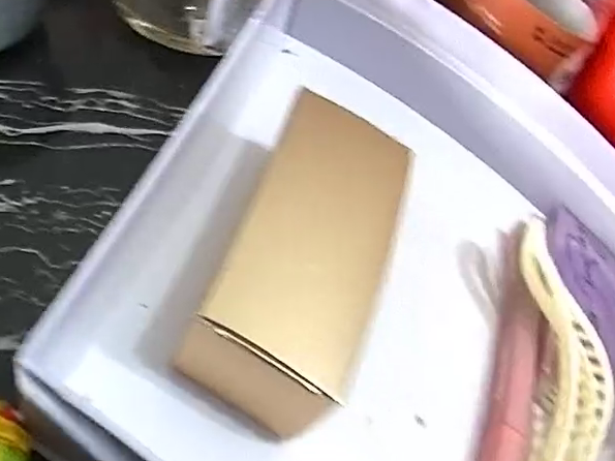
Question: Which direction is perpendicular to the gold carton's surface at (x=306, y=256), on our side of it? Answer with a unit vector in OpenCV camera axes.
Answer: [0.36, -0.54, -0.76]

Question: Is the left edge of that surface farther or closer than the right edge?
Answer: closer

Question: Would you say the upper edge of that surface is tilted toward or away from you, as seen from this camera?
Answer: away

